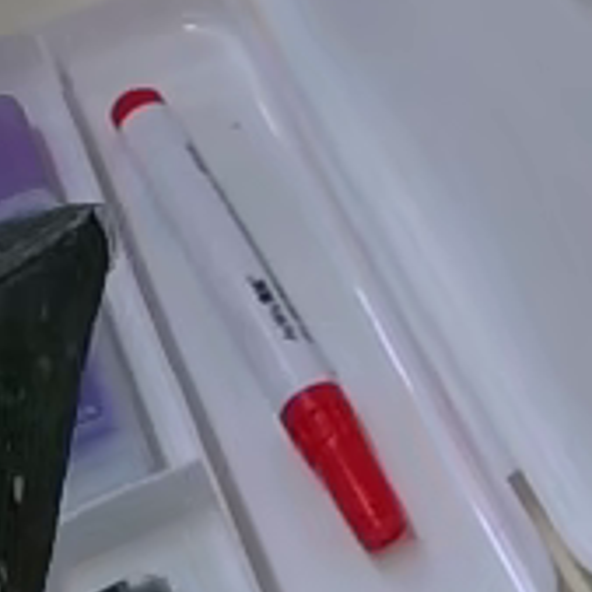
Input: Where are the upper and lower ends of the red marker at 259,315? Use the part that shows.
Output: 127,93 and 394,543
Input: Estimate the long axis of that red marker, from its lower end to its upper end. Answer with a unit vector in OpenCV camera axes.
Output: (-0.42, -0.66, 0.62)
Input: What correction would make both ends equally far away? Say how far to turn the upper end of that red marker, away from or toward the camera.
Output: turn it toward the camera by 40°
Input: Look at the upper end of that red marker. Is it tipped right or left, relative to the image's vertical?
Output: left
